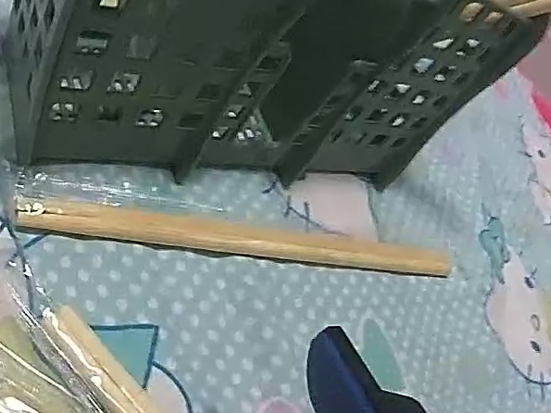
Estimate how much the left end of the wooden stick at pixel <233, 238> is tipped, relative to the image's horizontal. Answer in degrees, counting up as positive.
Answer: 7
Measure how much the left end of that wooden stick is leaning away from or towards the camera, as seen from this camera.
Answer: towards by 36 degrees
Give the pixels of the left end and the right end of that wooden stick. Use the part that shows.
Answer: <14, 209> and <451, 265>
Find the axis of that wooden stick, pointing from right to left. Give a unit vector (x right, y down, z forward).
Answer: [-0.82, -0.13, -0.56]
